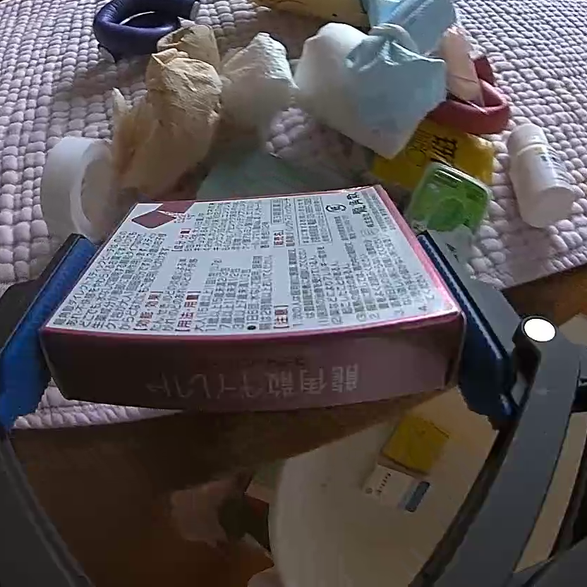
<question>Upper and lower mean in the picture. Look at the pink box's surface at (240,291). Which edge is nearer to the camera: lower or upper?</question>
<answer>lower</answer>
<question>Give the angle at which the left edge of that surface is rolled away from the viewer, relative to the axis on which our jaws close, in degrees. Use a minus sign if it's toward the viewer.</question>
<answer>5</answer>
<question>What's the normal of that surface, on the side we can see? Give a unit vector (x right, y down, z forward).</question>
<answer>(-0.04, -0.82, -0.57)</answer>
